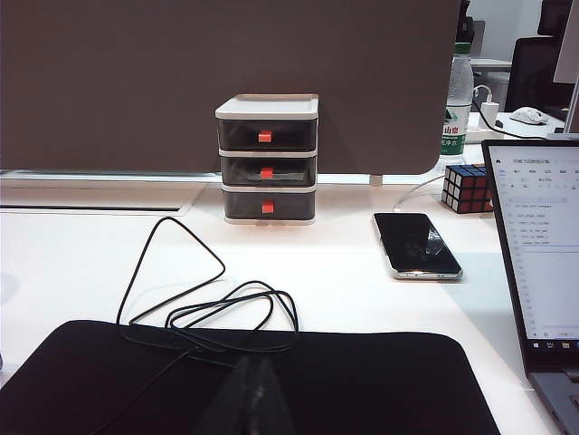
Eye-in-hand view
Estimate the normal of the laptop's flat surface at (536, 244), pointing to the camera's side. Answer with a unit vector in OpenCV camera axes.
[-0.06, -0.40, -0.92]
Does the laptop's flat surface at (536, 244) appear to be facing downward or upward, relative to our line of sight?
up
